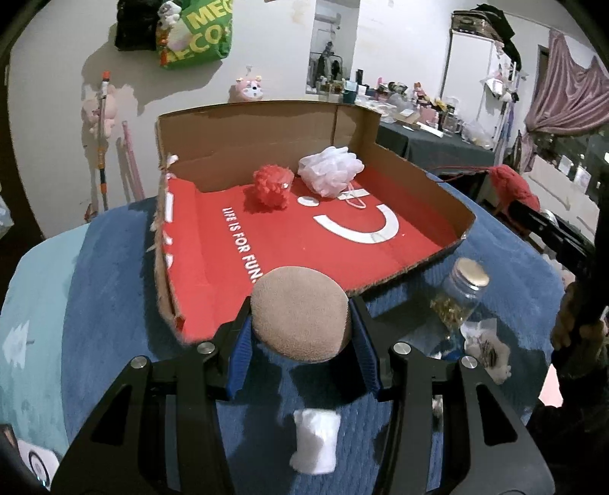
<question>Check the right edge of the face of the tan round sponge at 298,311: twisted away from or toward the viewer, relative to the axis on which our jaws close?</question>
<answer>Away.</answer>
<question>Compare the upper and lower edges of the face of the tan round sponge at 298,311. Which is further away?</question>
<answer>Upper.</answer>
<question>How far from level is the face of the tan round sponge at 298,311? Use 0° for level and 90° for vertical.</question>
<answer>9°.</answer>
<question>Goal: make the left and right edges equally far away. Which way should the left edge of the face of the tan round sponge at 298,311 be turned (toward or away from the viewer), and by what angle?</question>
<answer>Turn it away from the viewer by 15°.</answer>
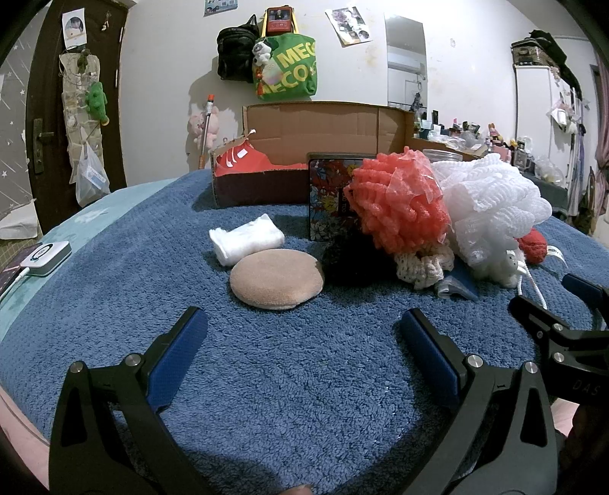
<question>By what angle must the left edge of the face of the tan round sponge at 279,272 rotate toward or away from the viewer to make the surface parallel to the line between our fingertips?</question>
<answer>Turn it away from the viewer by 1°.</answer>
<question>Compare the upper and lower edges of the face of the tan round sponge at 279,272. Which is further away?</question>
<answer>Upper.</answer>
